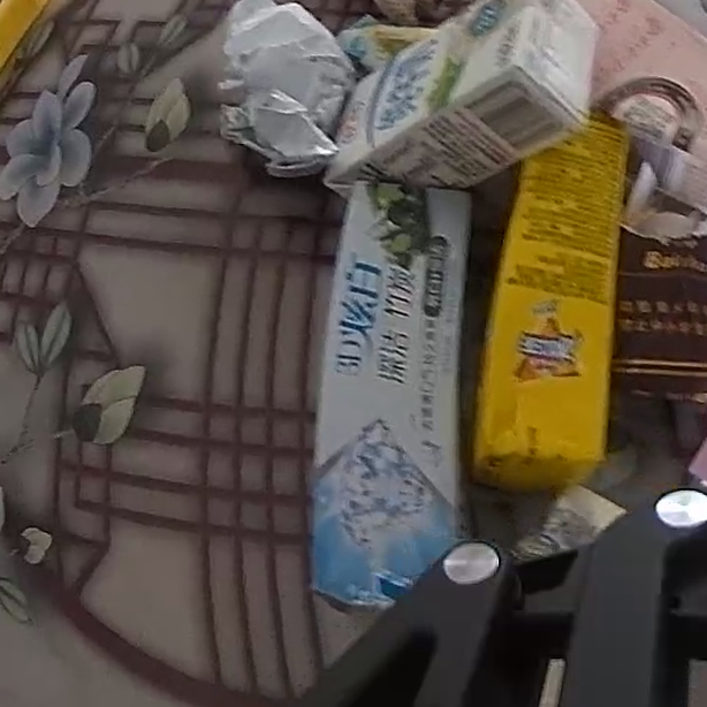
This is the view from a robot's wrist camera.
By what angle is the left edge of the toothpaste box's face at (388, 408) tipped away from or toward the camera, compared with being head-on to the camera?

8 deg away from the camera.

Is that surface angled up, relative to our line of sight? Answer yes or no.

Yes.

